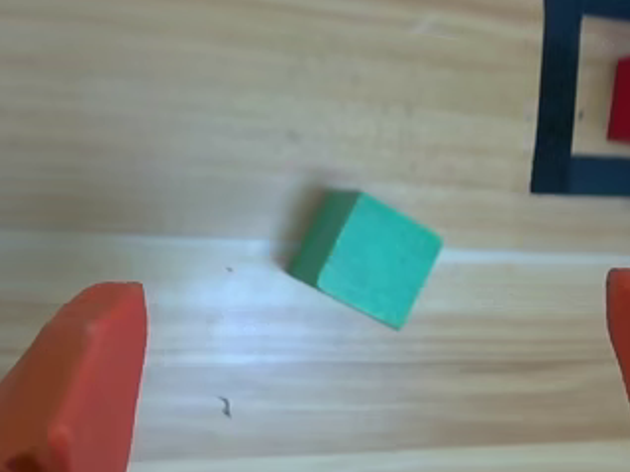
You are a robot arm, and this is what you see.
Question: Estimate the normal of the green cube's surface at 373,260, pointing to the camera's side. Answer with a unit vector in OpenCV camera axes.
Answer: x=0.29, y=0.05, z=-0.96

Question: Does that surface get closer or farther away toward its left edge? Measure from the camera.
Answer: closer

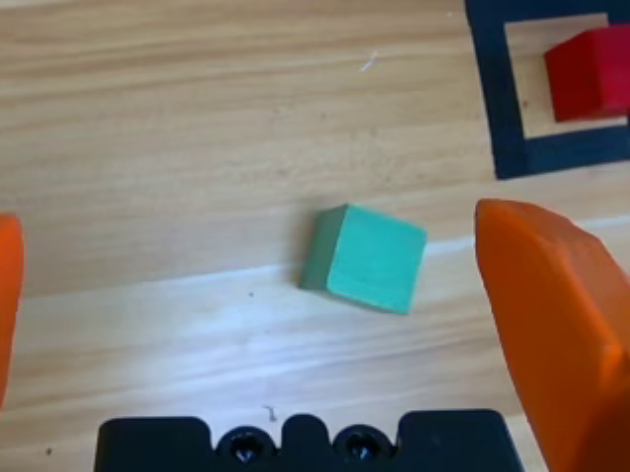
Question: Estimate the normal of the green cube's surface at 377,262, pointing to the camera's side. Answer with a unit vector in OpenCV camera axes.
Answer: x=0.29, y=-0.08, z=-0.95

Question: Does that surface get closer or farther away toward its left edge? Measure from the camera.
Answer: closer

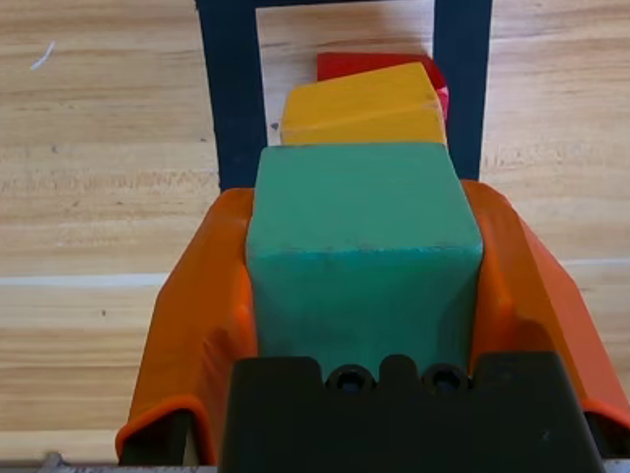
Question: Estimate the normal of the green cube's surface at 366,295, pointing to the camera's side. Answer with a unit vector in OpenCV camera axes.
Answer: x=0.00, y=0.56, z=-0.83

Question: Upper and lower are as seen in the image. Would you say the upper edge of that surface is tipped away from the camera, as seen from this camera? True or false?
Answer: false

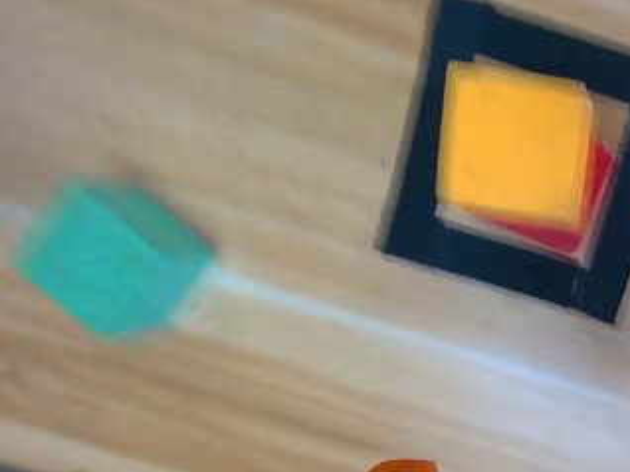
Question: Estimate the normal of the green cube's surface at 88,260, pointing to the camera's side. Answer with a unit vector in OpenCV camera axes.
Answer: x=-0.36, y=0.01, z=-0.93

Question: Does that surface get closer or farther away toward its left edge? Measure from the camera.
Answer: farther away

